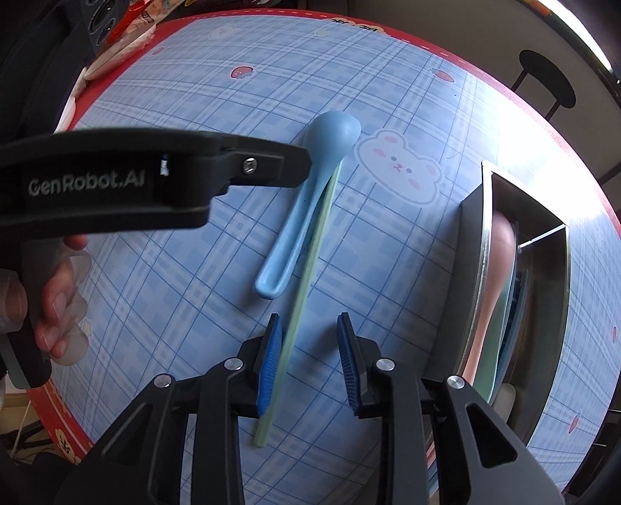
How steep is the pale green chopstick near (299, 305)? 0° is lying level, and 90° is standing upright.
1 deg
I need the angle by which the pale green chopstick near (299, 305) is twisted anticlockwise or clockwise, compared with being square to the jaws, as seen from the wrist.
16 deg clockwise
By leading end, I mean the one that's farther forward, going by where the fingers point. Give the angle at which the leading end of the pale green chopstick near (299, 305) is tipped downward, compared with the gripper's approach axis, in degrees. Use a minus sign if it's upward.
-64
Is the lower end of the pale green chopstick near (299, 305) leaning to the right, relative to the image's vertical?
No
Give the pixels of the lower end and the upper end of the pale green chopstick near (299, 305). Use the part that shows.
(260, 448) and (337, 160)
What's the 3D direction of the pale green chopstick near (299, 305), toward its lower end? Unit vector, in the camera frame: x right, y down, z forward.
(-0.25, 0.94, -0.21)
